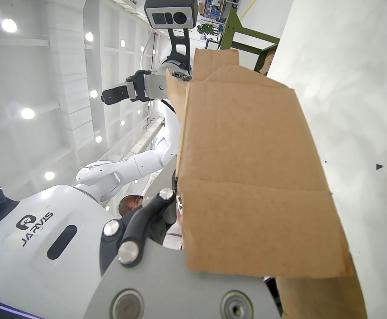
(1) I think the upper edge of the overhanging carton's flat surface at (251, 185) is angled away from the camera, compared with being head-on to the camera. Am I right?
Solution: Yes.
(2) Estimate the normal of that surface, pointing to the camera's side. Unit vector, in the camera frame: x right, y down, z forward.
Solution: x=-0.01, y=-0.46, z=-0.89
